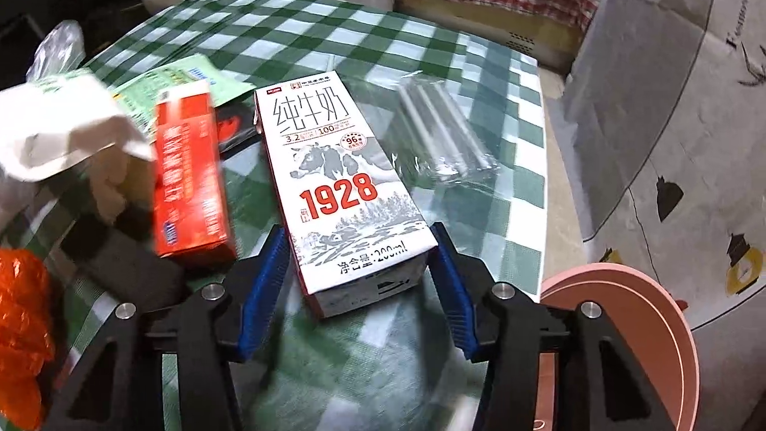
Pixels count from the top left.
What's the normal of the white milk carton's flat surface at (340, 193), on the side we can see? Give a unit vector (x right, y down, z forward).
x=0.06, y=-0.52, z=-0.85
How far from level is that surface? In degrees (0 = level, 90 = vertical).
4°
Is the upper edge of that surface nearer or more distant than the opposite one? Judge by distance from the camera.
more distant
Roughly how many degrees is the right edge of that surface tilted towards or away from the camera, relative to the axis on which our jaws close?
1° towards
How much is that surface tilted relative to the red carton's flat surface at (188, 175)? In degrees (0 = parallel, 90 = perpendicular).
12°
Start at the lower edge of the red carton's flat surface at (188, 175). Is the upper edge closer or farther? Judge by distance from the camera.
farther
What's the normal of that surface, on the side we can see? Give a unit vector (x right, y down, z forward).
x=0.26, y=-0.44, z=-0.86
